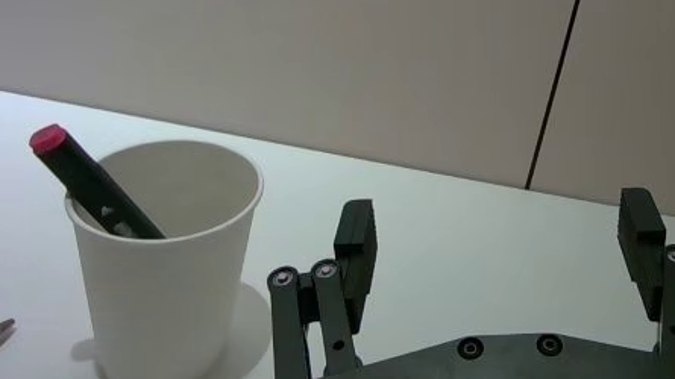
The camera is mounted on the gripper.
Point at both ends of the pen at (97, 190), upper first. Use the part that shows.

(38, 130) and (152, 247)

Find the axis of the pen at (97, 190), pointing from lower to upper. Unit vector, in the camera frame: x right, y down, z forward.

x=-0.46, y=-0.66, z=-0.59

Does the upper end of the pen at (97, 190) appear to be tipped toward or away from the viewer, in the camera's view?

Toward the viewer

